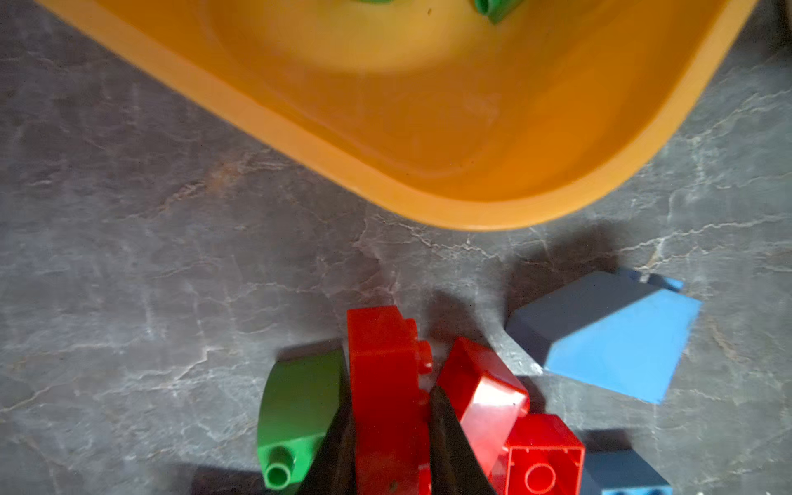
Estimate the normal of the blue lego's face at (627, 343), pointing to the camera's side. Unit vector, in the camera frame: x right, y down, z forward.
[0.05, 0.11, -0.99]
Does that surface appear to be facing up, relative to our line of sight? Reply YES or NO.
NO
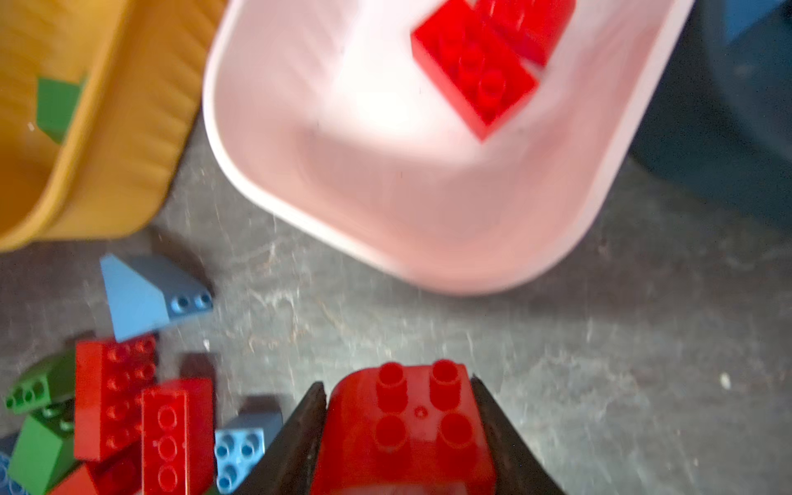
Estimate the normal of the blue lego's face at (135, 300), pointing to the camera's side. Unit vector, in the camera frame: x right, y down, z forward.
[-0.17, -0.03, -0.99]
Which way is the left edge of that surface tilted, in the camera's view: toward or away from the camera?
away from the camera
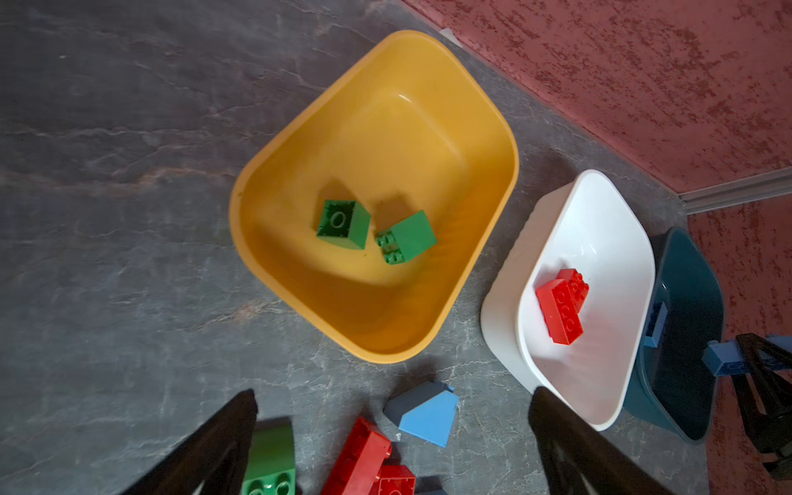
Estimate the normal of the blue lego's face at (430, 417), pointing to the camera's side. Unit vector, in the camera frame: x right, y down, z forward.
[0.43, -0.16, -0.89]
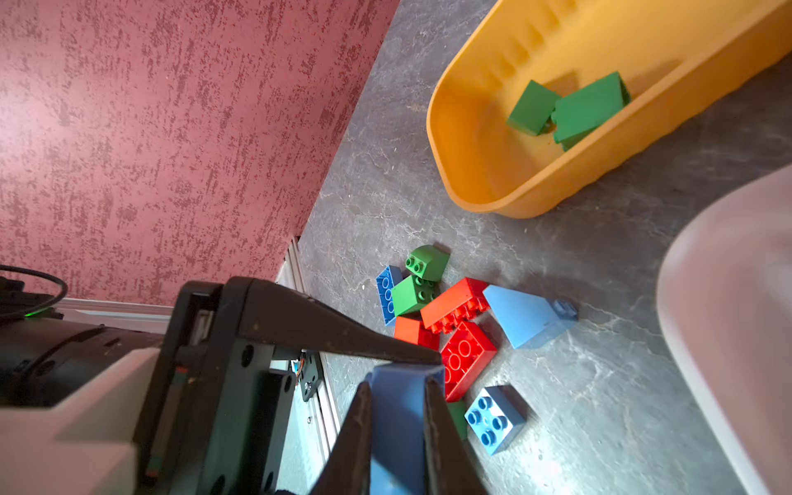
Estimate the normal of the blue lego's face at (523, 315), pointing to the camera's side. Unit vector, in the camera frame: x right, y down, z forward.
[-0.78, -0.21, -0.59]
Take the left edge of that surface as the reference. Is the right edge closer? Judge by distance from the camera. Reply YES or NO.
YES
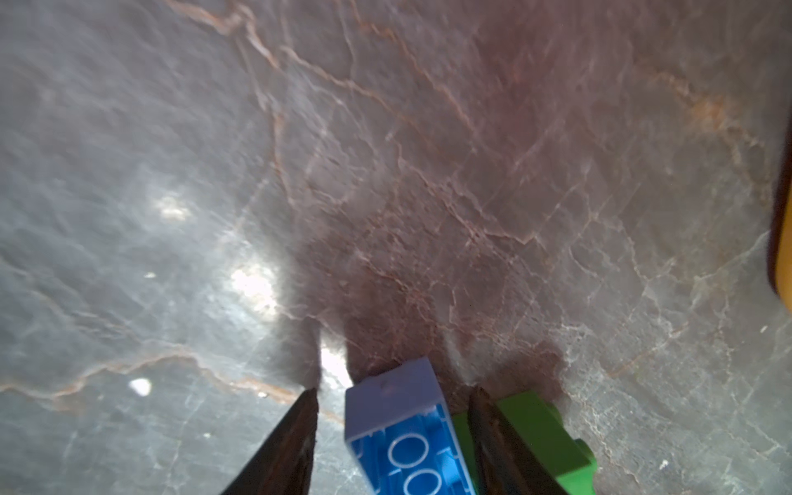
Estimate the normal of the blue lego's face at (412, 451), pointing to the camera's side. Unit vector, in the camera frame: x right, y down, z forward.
[0.14, 0.29, -0.95]
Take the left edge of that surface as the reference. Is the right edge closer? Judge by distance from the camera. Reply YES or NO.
NO
